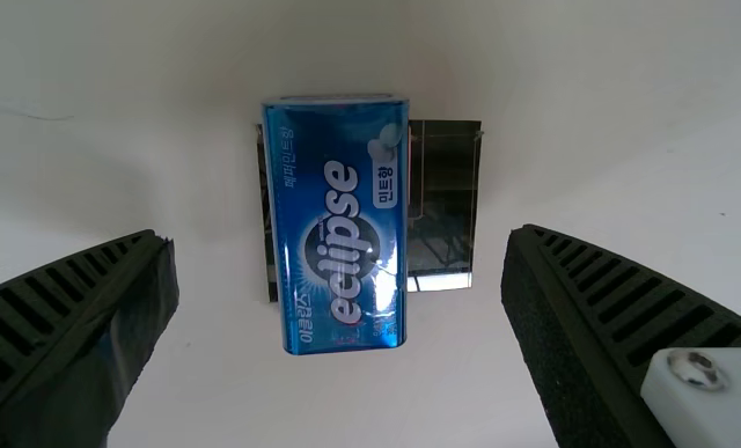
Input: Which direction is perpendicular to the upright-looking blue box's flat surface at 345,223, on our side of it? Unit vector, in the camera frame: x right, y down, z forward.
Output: [0.10, 0.35, -0.93]
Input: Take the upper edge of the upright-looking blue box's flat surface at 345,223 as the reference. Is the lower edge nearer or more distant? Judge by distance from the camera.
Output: more distant
